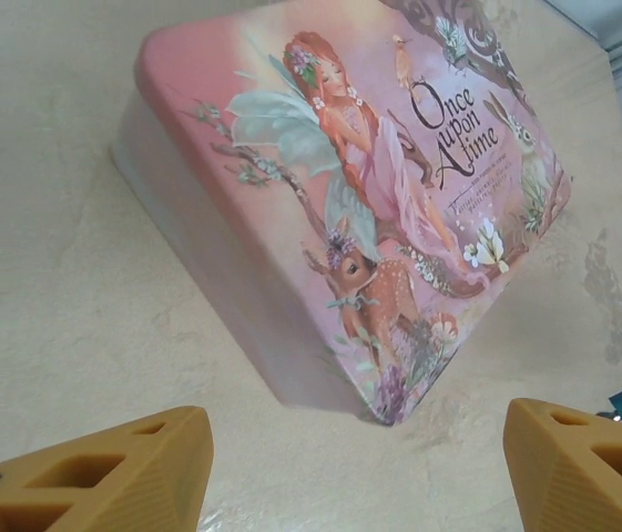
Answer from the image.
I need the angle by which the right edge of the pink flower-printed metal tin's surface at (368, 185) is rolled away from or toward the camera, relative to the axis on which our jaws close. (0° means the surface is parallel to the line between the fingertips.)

Away from the camera by 38°.

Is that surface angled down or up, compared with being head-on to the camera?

Up.

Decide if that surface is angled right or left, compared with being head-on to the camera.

Right.

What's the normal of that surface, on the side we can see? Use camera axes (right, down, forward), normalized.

x=0.53, y=-0.18, z=-0.83

